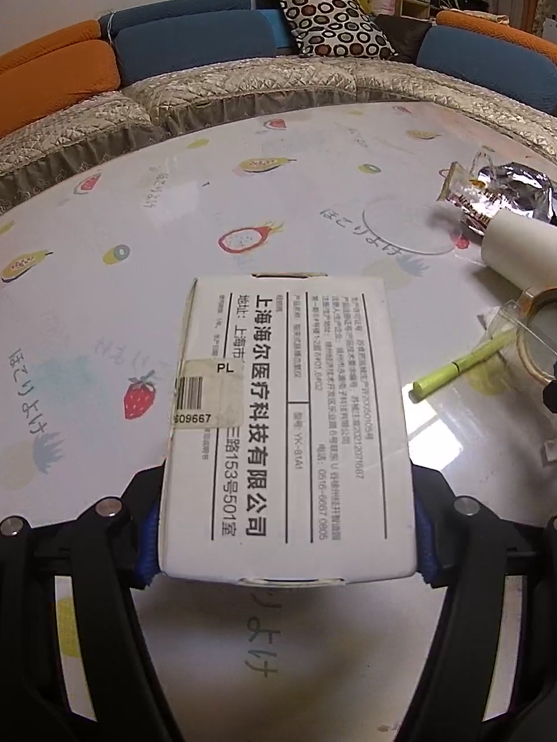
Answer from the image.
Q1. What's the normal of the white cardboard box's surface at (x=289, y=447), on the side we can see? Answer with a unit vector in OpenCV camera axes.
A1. (-0.02, -0.43, -0.90)

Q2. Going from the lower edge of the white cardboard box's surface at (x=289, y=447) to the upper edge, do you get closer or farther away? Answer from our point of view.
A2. Farther away

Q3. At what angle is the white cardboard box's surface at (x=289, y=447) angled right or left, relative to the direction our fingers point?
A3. 1° left

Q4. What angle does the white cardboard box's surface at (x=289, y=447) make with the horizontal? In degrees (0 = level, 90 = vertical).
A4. 7°

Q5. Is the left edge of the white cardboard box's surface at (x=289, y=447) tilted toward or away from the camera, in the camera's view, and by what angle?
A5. 0°

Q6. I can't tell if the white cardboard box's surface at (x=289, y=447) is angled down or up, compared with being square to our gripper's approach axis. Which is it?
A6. Up

